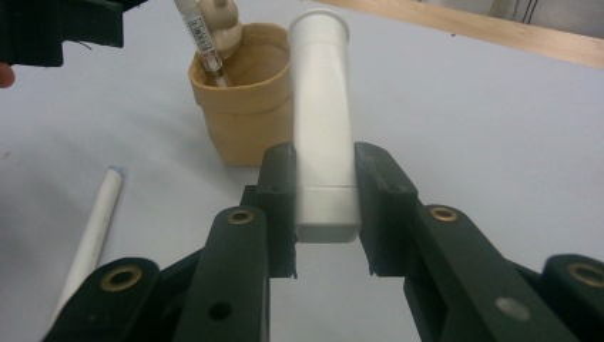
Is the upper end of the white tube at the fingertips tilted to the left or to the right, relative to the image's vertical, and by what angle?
left by 2 degrees

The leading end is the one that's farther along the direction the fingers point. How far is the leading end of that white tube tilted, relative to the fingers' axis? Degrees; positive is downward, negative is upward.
-43

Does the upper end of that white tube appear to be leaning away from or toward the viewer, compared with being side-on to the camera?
away

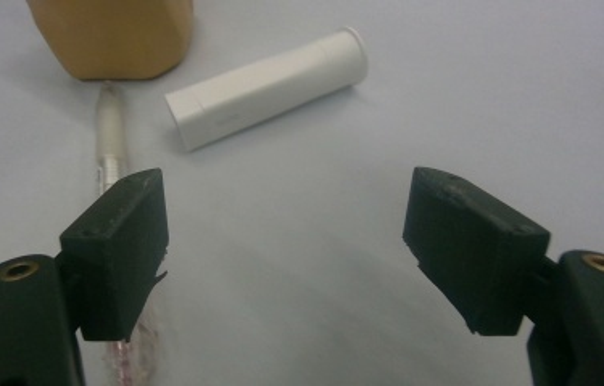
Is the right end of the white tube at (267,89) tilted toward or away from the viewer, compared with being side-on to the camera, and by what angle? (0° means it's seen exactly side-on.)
away by 19 degrees

